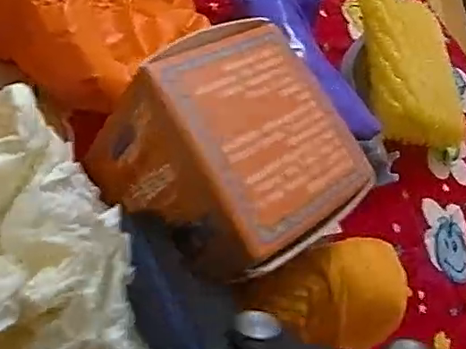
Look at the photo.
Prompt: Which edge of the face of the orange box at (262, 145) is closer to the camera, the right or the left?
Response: The left edge

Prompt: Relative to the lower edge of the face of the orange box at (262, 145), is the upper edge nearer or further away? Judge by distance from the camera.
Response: Further away

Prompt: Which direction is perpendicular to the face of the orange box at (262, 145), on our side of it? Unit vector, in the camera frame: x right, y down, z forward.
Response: [0.50, -0.39, -0.77]

